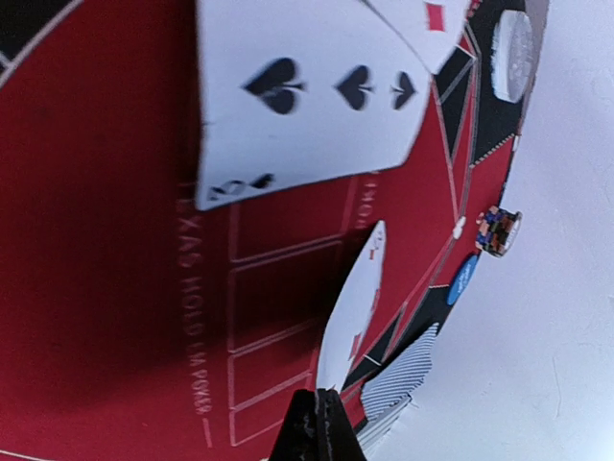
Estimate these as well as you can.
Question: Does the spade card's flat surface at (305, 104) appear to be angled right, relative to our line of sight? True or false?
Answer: true

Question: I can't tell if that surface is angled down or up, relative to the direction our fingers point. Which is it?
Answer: down

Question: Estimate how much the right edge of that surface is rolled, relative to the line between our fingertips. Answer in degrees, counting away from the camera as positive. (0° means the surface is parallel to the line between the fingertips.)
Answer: 40

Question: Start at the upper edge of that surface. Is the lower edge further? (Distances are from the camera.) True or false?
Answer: true

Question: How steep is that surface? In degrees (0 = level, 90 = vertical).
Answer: 5 deg

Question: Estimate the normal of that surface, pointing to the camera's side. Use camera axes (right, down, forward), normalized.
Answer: [0.64, 0.48, -0.60]

